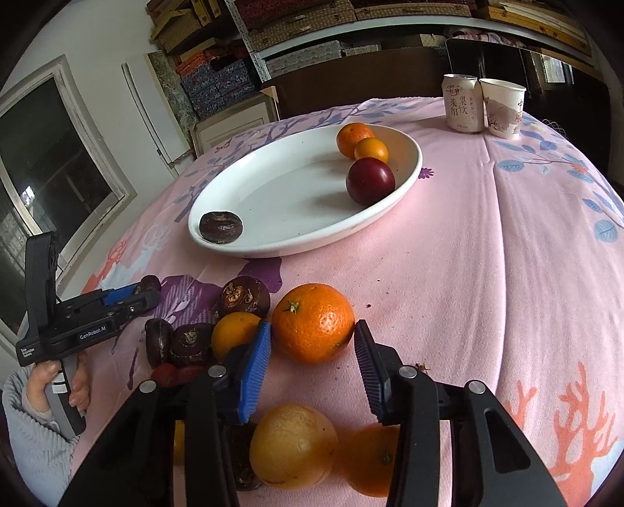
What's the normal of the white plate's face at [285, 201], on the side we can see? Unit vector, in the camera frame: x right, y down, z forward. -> [-0.29, -0.68, -0.67]
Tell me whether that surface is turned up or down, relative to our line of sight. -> Up.
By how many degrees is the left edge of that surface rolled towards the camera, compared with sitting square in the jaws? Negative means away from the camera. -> -17
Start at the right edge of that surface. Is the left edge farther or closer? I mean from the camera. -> Farther.
